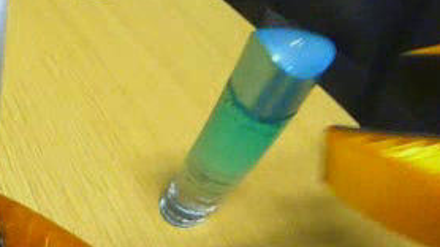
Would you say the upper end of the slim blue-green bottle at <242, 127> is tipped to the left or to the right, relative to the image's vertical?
To the right

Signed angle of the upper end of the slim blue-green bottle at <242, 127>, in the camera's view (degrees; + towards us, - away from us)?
44

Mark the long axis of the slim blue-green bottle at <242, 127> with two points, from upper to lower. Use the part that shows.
<300, 26> and <171, 223>

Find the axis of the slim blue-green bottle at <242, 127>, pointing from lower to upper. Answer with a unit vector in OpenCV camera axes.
[0.35, -0.65, -0.67]

